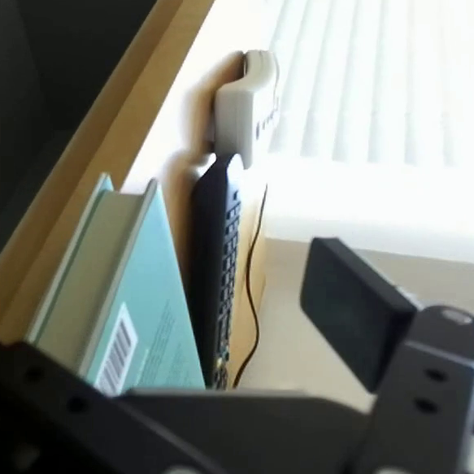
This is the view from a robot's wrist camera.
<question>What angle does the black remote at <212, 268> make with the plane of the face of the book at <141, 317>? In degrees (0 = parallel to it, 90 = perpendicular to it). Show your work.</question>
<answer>Ends: lower <209, 387>; upper <216, 153>
Axis, upper to lower (right, down, forward): (-0.05, 0.98, 0.21)
Other normal: (0.98, 0.13, -0.16)
Result: 3 degrees</answer>
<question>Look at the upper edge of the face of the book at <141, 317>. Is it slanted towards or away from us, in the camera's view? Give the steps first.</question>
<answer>Normal (right, down, forward): (0.98, 0.13, -0.16)
Result: Towards us</answer>
